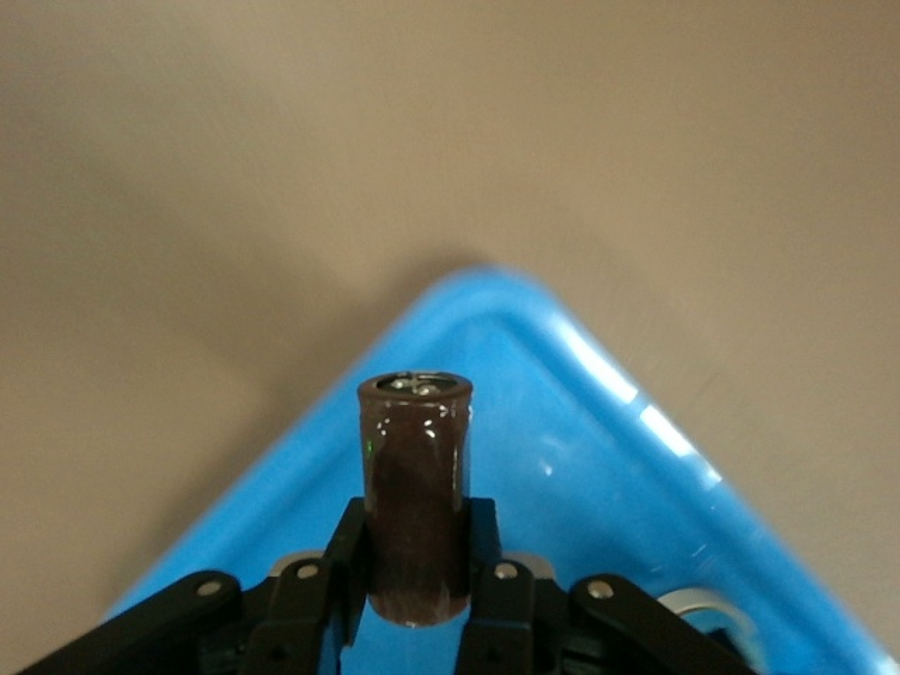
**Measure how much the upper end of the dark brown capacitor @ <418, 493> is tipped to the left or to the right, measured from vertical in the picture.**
0°

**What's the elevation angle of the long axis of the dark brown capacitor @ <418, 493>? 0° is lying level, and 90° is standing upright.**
1°

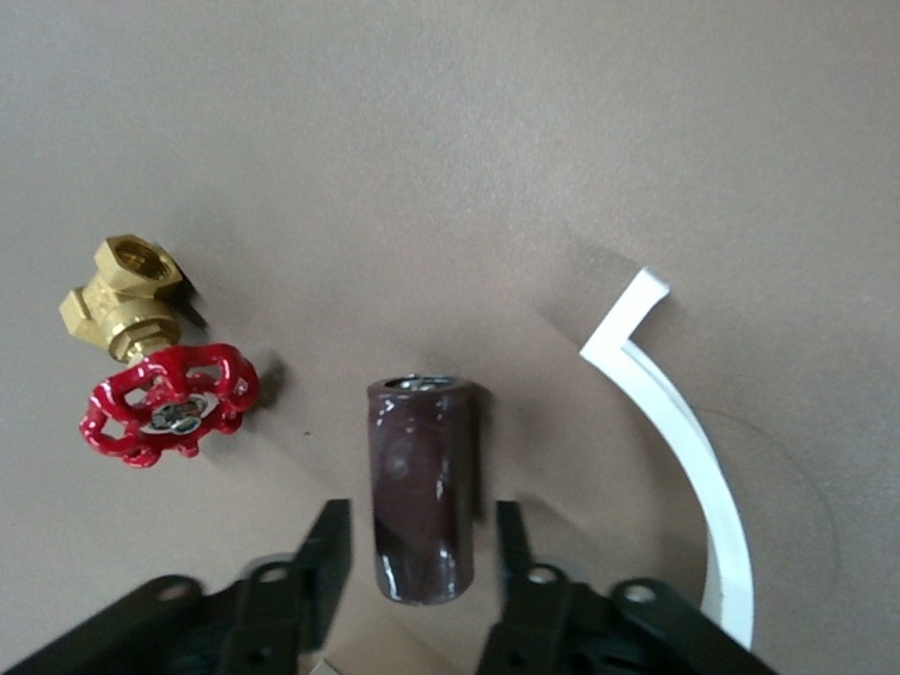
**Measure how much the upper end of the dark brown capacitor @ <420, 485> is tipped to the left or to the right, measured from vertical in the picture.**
3° to the left

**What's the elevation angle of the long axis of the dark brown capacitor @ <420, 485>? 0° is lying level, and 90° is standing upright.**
2°

